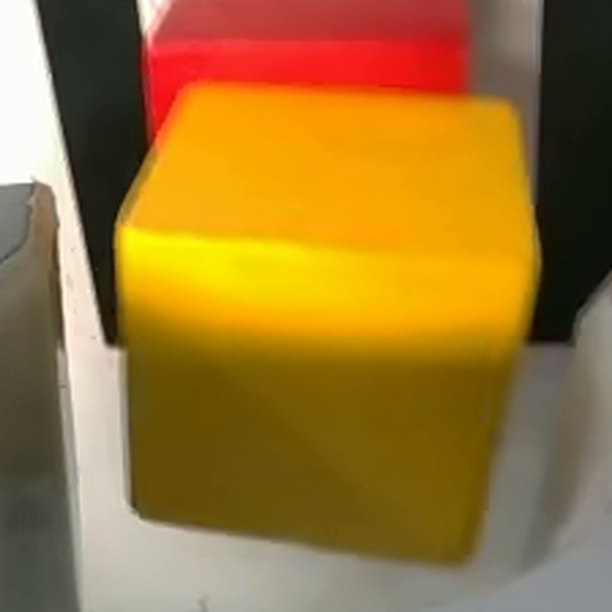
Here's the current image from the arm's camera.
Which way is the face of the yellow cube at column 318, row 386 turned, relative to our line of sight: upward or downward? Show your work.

Normal (right, down, forward): (-0.12, 0.47, -0.87)
Result: down

